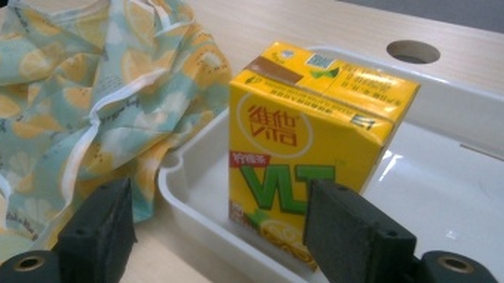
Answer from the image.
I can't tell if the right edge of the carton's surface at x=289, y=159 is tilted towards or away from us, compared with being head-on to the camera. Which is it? towards us
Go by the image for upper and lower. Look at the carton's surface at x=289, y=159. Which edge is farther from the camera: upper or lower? the lower edge
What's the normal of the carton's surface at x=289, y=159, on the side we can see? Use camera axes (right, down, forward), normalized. (-0.50, 0.57, -0.65)
